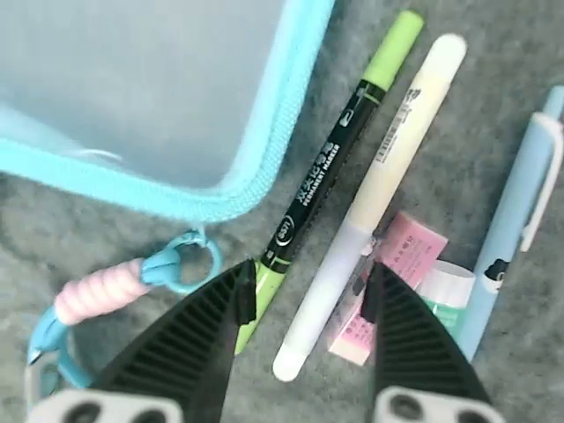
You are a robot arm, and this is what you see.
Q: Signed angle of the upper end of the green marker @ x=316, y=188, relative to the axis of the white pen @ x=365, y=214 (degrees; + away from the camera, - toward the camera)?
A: 3
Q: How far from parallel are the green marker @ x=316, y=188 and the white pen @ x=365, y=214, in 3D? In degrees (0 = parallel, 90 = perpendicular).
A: 4 deg
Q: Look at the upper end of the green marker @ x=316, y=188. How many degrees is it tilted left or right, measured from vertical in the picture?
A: right by 28 deg
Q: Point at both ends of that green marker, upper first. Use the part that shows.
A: x=410, y=10 and x=231, y=351
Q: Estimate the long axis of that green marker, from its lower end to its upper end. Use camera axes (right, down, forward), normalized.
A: (0.46, -0.88, -0.13)
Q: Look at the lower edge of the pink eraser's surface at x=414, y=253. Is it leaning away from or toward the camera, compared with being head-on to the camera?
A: away
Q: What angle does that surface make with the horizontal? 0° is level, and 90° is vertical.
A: 3 deg
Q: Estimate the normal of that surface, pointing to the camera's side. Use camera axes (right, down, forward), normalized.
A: (-0.06, 0.19, -0.98)
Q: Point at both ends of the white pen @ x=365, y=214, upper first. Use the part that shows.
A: x=457, y=35 and x=280, y=379
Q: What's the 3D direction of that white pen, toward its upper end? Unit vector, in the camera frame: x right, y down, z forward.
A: (0.42, -0.89, -0.19)
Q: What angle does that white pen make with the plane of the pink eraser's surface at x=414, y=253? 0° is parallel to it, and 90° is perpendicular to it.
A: 1 deg
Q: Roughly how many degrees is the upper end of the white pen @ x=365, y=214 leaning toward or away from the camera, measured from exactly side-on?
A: toward by 7 deg
